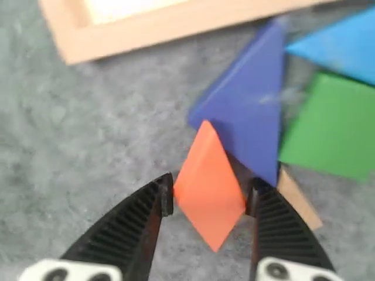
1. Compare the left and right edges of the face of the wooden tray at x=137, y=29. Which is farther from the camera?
Left
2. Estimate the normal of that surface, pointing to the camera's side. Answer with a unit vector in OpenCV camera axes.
x=-0.09, y=0.48, z=-0.87
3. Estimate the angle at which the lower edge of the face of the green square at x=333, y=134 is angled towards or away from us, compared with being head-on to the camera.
Away by 29°
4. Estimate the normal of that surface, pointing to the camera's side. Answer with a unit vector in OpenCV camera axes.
x=-0.13, y=0.48, z=-0.87
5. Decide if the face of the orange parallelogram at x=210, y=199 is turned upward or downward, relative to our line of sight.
Down
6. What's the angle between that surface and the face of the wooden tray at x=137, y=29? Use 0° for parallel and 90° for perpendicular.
10°
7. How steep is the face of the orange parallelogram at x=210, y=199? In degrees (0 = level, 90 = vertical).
9°
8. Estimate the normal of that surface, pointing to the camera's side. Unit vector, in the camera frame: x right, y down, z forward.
x=0.06, y=0.42, z=-0.91
